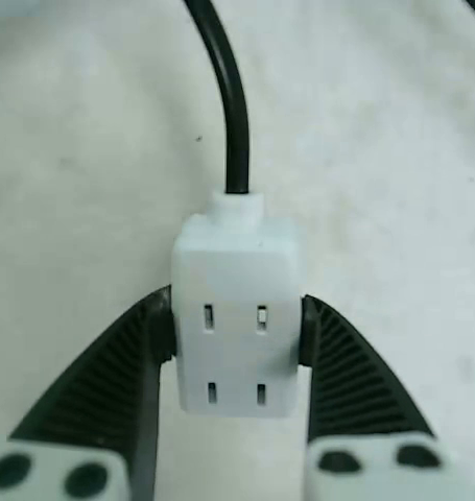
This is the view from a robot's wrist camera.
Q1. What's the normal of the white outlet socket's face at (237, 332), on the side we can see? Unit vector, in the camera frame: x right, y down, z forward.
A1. x=-0.13, y=0.36, z=-0.92

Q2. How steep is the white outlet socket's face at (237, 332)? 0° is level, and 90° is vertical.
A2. 3 degrees

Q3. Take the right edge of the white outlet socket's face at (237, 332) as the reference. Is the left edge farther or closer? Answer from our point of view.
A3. farther

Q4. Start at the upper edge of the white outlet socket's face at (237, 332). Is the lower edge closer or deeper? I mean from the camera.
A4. deeper

